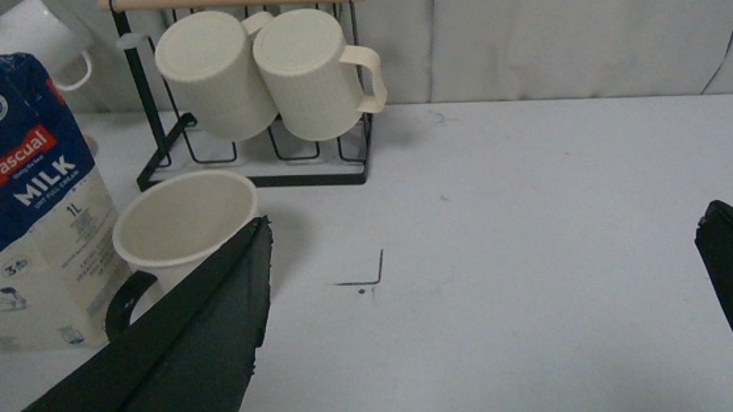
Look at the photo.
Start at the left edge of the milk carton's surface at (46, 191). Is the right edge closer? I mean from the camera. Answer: no
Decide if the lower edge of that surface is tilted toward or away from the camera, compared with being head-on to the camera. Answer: away
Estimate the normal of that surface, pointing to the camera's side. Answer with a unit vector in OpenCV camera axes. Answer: [0.94, 0.17, -0.30]
